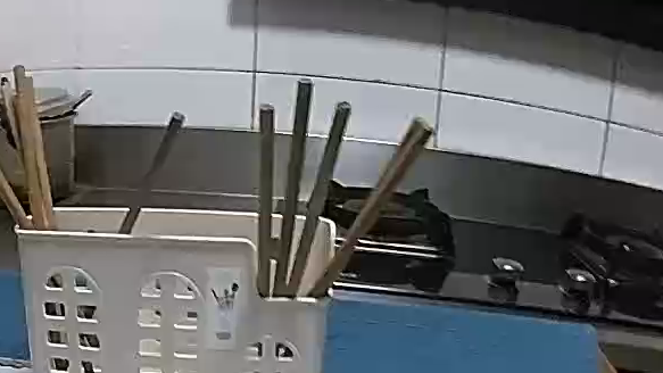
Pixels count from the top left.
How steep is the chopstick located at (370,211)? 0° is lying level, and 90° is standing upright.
60 degrees

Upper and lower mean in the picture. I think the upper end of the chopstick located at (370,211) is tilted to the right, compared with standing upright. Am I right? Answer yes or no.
Yes

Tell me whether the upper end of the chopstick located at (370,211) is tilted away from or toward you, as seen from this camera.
Toward

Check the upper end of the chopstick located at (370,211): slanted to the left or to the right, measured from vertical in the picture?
Right

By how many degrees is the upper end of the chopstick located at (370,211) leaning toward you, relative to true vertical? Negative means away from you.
21

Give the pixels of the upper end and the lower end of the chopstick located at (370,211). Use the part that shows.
(426,122) and (313,300)

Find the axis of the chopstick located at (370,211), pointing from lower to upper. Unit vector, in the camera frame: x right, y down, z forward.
(0.42, -0.74, -0.53)

